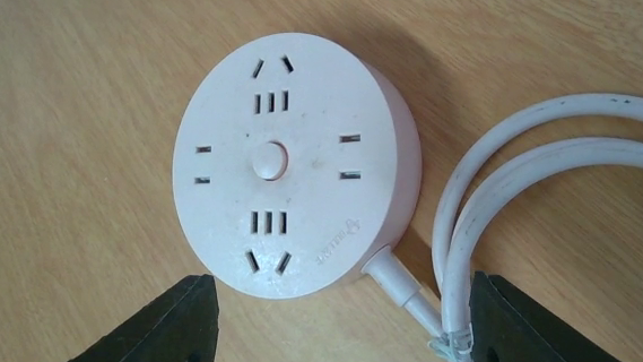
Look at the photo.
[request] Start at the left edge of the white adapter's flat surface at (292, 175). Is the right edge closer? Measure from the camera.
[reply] Yes
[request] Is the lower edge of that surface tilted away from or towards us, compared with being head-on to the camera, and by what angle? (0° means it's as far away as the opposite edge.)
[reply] Towards us by 5°
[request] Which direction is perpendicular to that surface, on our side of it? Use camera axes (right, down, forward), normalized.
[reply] x=-0.46, y=-0.06, z=-0.89
